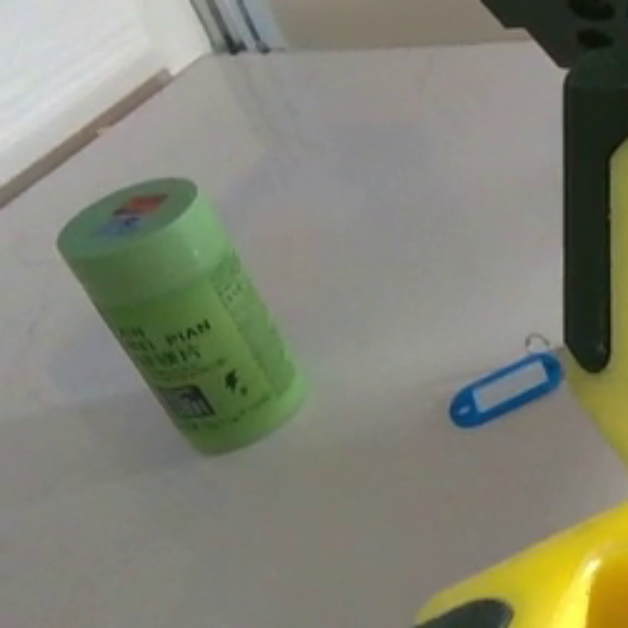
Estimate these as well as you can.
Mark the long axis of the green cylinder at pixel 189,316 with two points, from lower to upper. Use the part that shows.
263,436 and 113,193
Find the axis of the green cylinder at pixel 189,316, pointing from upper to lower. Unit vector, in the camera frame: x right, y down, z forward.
[0.39, 0.75, 0.53]
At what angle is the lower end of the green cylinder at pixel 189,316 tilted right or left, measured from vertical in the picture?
right by 32°
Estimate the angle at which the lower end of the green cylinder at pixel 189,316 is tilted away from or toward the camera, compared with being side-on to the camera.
away by 30°
